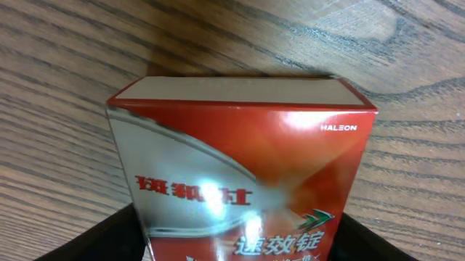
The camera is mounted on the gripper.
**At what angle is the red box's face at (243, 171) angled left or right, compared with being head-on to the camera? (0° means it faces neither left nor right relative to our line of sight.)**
1 deg left

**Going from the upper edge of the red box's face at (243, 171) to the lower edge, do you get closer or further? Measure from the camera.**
further

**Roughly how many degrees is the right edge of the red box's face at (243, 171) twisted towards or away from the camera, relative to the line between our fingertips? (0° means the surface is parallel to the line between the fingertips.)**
2 deg towards

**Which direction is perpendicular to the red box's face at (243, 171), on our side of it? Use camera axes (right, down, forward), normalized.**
x=-0.05, y=0.43, z=-0.90

